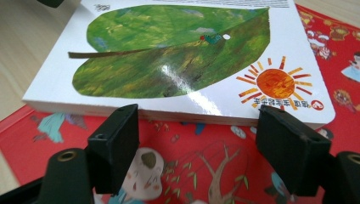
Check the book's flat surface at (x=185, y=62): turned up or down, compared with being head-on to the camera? Up.
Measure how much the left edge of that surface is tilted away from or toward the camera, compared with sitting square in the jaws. 1° away from the camera.
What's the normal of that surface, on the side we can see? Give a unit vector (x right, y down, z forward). x=-0.01, y=-0.48, z=-0.88
